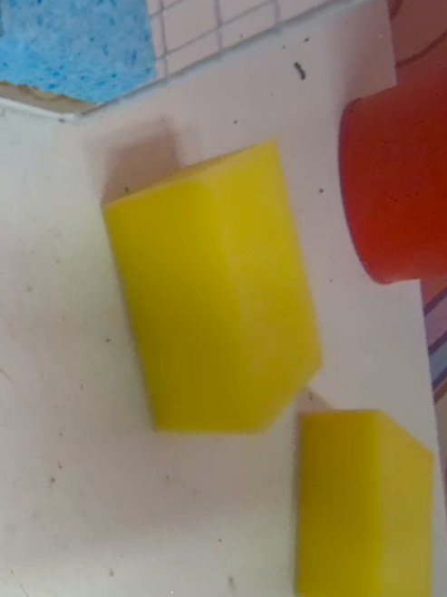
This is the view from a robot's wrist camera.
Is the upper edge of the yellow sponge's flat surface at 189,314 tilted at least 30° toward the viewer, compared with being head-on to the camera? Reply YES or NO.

NO

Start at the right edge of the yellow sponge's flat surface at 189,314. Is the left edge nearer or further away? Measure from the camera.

further away

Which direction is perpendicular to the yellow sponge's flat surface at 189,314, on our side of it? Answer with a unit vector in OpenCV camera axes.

[-0.22, 0.22, -0.95]

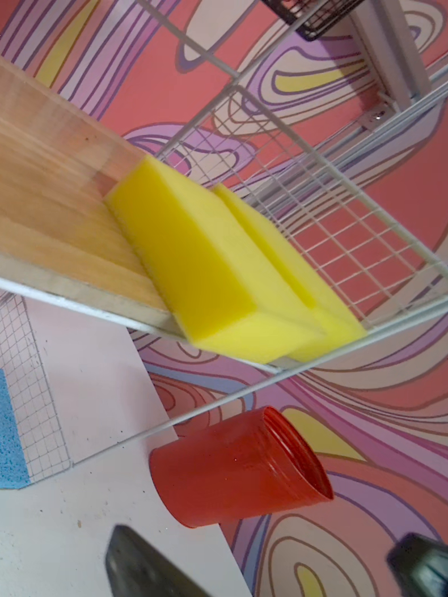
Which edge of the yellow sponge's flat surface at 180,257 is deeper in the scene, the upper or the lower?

the upper edge

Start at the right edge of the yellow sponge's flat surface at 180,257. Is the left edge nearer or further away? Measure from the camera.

further away

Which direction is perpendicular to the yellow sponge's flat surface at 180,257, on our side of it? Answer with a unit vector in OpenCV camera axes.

[-0.36, -0.21, -0.91]

